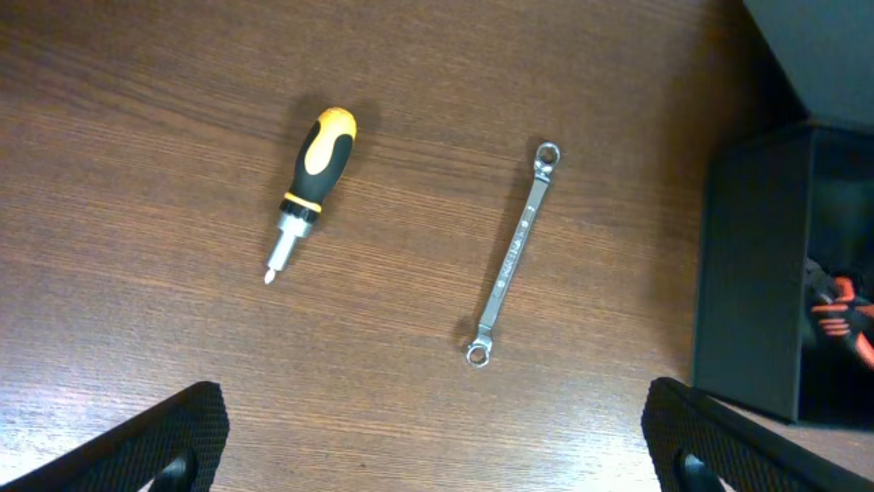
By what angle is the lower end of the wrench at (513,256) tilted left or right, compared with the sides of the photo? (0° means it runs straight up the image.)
21 degrees left
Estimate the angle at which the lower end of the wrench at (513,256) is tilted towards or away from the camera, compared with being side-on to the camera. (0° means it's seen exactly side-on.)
5 degrees towards the camera
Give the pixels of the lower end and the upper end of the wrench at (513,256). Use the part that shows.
(471,365) and (555,144)
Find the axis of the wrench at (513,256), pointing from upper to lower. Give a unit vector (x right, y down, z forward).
[-0.36, 0.93, -0.05]
